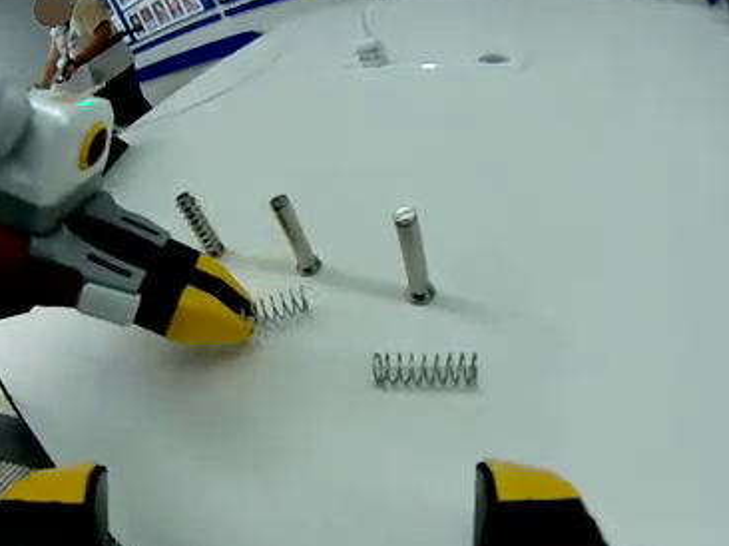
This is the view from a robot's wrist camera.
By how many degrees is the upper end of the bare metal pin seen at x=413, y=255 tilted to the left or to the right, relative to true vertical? right by 1°
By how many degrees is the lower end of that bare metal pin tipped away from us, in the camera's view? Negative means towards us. 43
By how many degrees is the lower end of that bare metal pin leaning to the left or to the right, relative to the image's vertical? right by 11°
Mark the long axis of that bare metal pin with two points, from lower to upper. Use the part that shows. x=422, y=304 and x=402, y=207
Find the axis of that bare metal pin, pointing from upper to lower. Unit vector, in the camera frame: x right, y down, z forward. (0.22, 0.69, 0.69)
